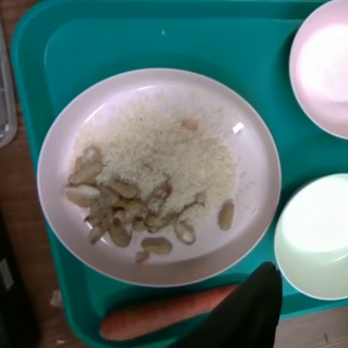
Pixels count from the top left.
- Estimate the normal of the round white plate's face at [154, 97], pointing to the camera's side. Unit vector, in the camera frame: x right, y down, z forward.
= x=-0.13, y=0.18, z=-0.98
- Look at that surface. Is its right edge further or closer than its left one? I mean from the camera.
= closer
